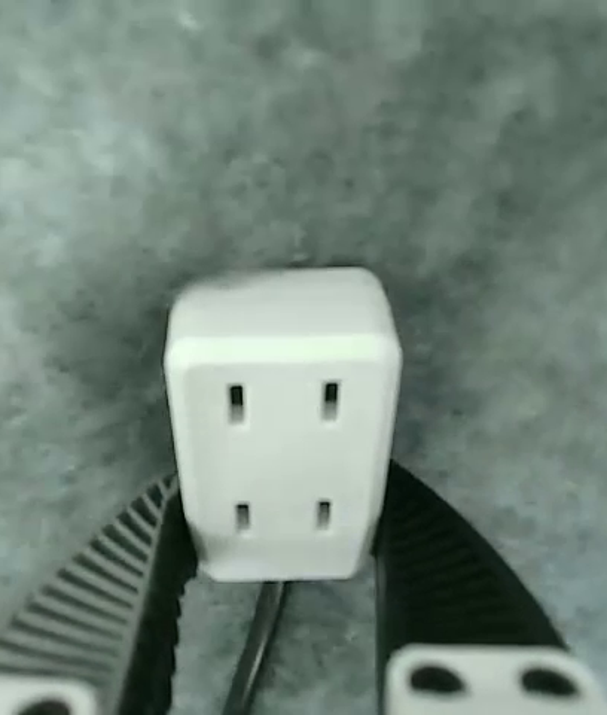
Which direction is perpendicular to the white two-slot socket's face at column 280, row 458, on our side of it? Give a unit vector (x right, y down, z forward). (0.01, 0.62, -0.78)
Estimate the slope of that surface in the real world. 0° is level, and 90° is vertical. 12 degrees
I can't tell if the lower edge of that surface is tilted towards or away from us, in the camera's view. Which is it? Away from us
